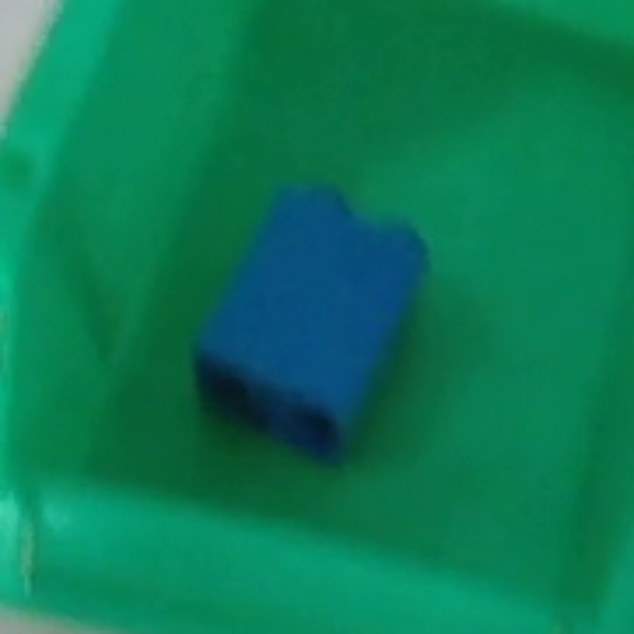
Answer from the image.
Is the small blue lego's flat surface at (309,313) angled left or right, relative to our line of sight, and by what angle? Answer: Right by 2°.
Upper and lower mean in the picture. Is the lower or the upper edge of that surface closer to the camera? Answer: The lower edge.
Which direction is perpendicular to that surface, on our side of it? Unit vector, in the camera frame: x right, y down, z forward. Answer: (0.04, -0.43, -0.90)
